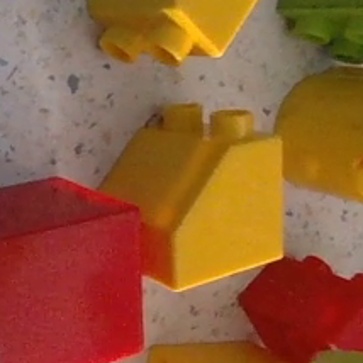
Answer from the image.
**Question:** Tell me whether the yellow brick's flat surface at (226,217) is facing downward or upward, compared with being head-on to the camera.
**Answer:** downward

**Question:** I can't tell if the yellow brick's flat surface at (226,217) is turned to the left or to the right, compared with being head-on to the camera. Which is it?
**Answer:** to the right

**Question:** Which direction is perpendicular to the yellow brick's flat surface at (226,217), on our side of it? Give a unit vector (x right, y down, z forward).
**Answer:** (0.64, 0.17, -0.75)

